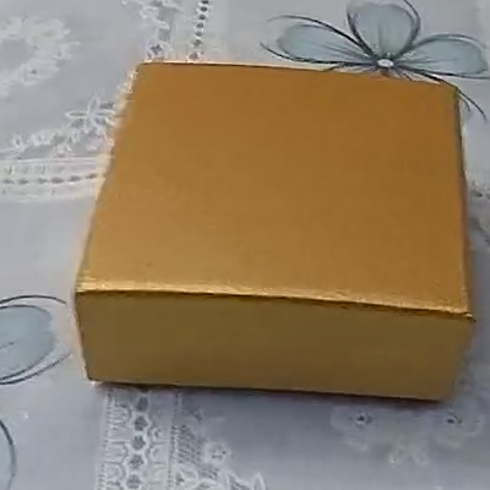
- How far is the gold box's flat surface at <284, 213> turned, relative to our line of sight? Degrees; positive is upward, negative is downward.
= 44
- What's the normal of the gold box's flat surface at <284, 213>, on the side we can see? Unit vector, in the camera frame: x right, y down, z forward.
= (0.03, -0.67, -0.74)
